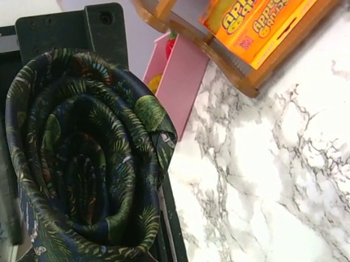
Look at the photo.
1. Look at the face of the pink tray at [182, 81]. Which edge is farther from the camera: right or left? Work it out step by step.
Normal (right, down, forward): (0.61, 0.01, -0.79)
Result: Right.
